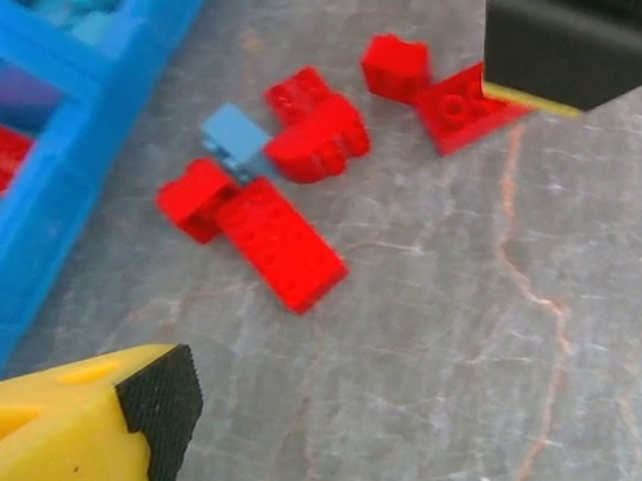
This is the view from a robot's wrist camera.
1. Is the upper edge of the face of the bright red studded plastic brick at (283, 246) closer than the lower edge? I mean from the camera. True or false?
false
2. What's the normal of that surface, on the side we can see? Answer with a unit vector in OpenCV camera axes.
x=-0.18, y=-0.29, z=-0.94
